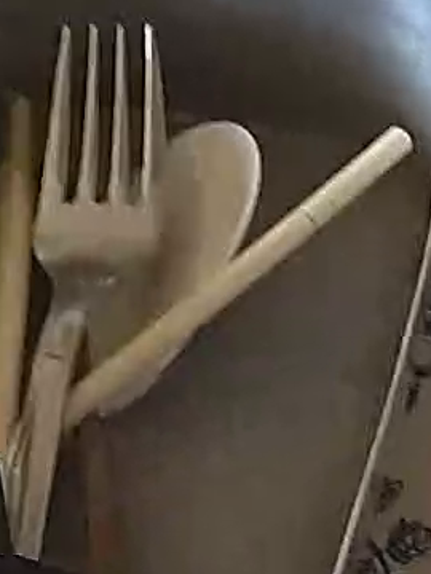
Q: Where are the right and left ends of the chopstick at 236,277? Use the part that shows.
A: 408,133 and 58,416
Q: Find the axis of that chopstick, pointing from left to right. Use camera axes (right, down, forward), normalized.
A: (0.77, -0.60, 0.22)
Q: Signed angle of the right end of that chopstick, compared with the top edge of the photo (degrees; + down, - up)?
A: -39
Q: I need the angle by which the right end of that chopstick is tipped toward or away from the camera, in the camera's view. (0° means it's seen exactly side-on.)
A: away by 14°
